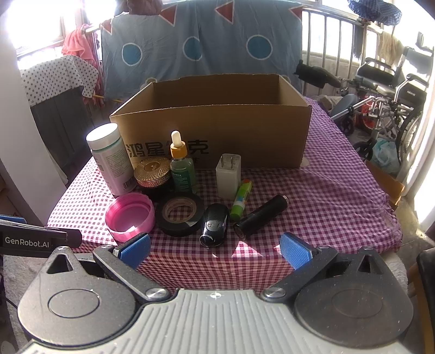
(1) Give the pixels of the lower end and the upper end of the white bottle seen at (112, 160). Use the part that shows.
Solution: (125, 193) and (101, 125)
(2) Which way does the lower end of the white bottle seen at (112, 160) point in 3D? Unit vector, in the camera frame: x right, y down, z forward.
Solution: x=0.05, y=0.81, z=0.59
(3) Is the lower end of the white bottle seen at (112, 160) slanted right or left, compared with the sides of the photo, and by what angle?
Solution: right by 20°
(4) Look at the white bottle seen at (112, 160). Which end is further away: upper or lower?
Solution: lower
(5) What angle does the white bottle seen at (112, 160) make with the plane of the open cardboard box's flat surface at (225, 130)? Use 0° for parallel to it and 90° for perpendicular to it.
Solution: 4°
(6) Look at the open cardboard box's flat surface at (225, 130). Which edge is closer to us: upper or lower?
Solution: upper
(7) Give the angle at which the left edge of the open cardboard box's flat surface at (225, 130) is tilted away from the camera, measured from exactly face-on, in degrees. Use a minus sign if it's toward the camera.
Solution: 1
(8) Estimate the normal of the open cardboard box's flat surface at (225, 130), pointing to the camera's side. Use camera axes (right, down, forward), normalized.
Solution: x=-0.05, y=0.65, z=-0.76
